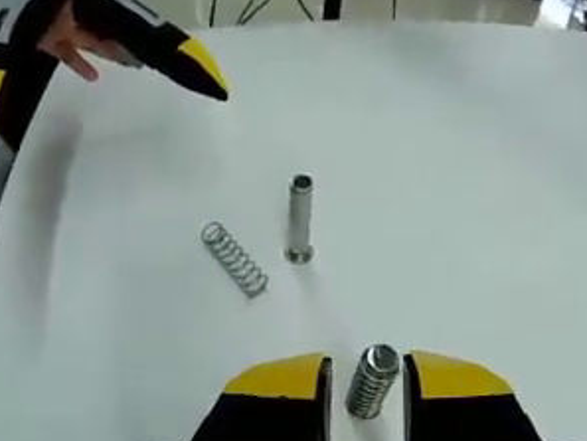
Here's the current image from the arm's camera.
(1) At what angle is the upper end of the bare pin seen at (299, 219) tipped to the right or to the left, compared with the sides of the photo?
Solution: 3 degrees right
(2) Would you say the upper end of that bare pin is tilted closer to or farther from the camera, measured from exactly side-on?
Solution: Closer
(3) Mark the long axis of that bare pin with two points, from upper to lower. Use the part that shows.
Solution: (301, 174) and (297, 263)
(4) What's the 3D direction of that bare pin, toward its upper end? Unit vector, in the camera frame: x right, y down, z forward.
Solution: [0.03, -0.67, -0.74]
